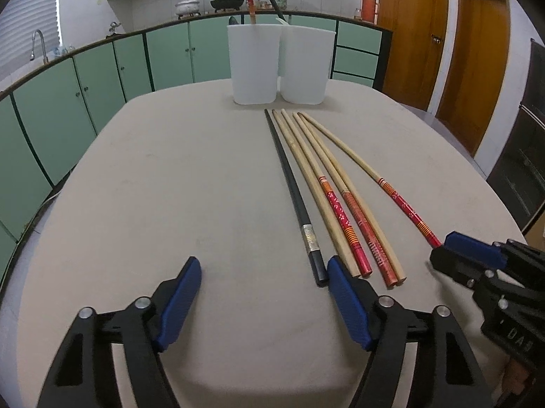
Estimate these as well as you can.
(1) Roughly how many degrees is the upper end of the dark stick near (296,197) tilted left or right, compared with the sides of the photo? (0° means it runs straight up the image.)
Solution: Left by 18 deg
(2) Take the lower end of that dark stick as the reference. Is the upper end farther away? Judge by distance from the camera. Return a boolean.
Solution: True
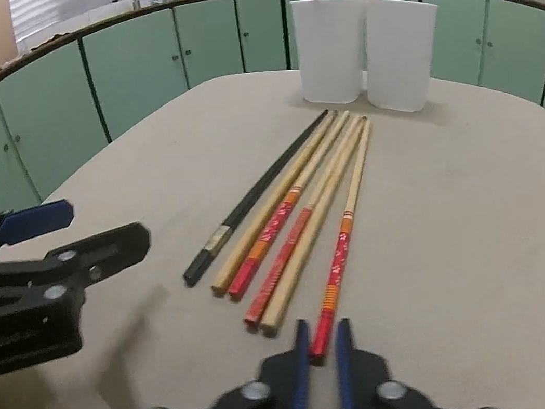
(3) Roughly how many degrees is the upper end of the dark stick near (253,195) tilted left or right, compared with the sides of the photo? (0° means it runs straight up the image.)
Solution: Right by 39 deg
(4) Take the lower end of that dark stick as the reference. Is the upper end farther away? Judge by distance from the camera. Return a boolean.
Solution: True
